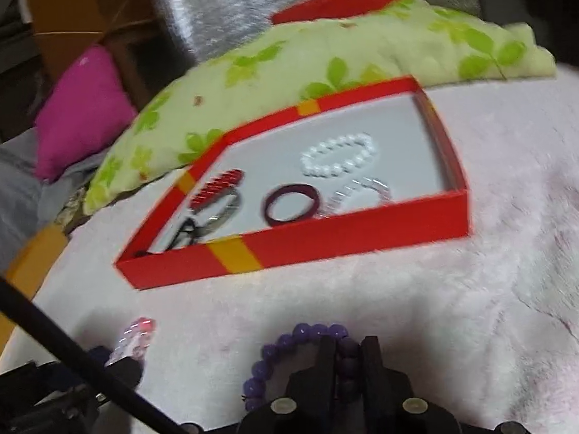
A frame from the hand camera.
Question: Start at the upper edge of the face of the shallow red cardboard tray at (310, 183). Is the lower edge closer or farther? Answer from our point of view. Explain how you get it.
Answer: Normal (right, down, forward): (-0.37, -0.77, -0.51)
Result: Closer

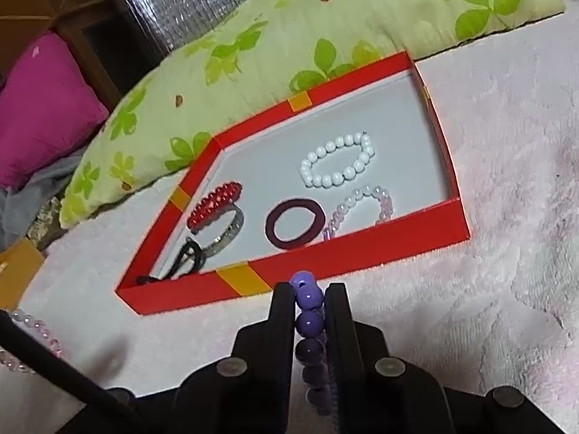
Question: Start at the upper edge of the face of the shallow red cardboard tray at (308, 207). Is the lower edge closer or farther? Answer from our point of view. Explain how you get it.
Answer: Normal (right, down, forward): (-0.47, -0.71, -0.52)
Result: Closer

